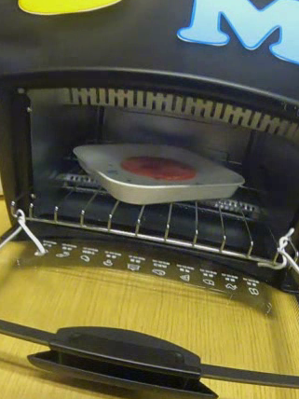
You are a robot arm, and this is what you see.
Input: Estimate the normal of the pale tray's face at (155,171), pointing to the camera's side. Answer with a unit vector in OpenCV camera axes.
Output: [0.13, -0.85, -0.51]
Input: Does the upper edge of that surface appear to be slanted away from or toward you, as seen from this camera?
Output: Away from me
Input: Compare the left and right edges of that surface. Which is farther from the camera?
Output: The right edge
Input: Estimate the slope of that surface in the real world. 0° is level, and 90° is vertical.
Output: 9°
